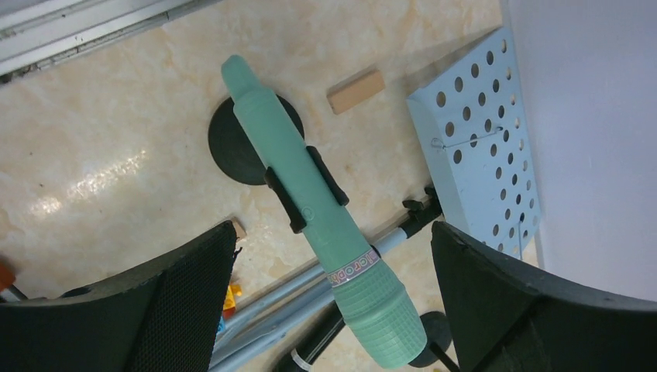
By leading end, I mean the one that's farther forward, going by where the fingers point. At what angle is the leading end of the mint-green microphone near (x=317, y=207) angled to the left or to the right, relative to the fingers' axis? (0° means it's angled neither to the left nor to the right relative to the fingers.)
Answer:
To the left by 35 degrees
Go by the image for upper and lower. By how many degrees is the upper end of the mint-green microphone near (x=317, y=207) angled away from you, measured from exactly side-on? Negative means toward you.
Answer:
8
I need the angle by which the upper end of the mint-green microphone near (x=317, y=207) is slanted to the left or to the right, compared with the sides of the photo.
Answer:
To the left by 30 degrees
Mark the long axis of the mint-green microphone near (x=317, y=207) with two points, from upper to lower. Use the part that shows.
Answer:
(x=230, y=57) and (x=408, y=362)
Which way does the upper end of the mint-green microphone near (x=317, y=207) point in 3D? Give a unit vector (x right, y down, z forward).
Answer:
x=-0.51, y=-0.85, z=0.15
